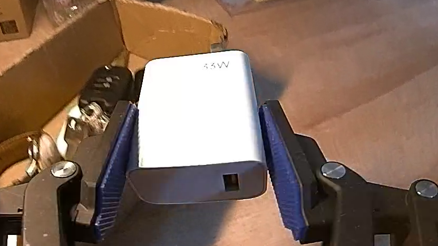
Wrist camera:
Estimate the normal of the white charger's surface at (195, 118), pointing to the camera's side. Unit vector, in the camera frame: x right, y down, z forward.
(-0.11, -0.58, -0.81)
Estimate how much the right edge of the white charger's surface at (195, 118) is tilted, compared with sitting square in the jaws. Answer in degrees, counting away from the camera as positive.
-9
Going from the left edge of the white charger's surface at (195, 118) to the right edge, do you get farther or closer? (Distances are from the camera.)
Closer
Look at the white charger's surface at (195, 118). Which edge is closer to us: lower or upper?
Lower
